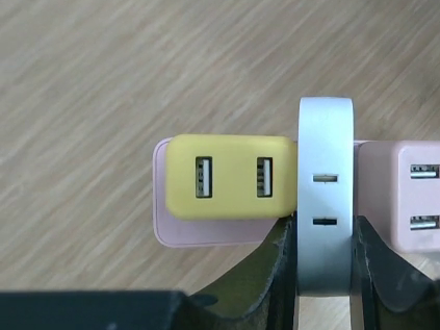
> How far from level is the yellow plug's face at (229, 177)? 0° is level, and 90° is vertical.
8°
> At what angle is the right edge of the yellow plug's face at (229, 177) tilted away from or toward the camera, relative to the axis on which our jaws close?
Away from the camera by 11°
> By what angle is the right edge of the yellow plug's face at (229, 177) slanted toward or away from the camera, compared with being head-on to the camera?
Toward the camera by 2°
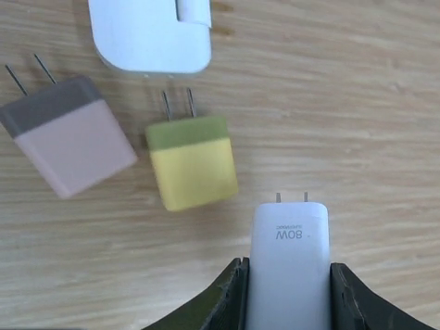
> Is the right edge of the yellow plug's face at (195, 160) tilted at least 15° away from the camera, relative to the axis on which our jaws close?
Yes
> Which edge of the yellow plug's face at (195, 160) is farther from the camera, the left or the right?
The right edge
